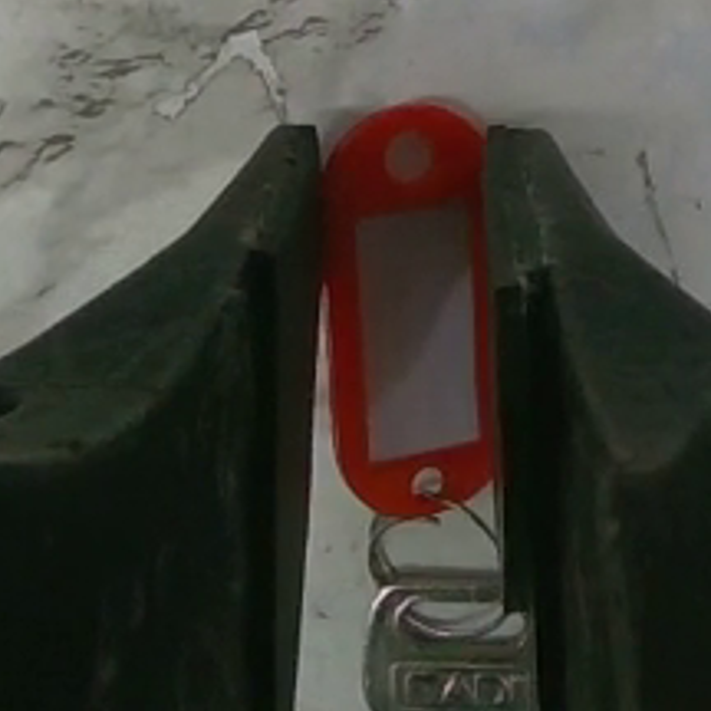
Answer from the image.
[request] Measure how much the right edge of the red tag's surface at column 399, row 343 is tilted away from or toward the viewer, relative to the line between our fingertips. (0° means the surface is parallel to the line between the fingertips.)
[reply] Toward by 6°.
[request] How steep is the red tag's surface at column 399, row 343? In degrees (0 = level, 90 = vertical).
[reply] 1°.
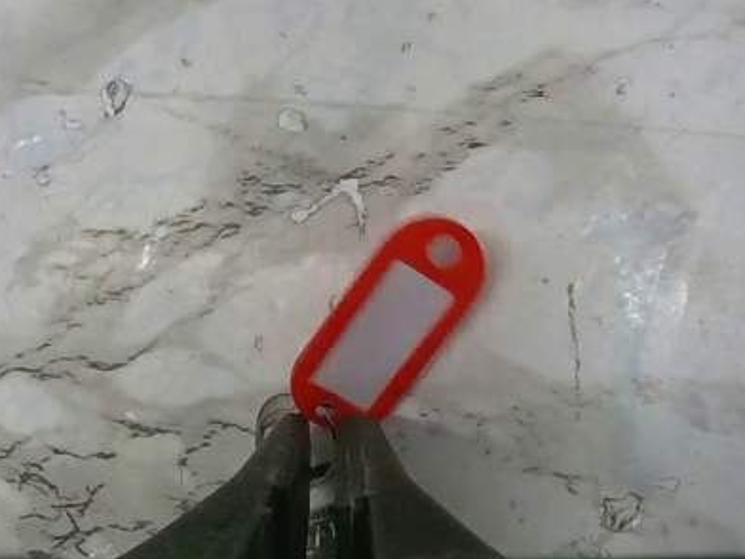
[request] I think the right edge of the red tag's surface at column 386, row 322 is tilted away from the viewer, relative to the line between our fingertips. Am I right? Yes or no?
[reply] No.
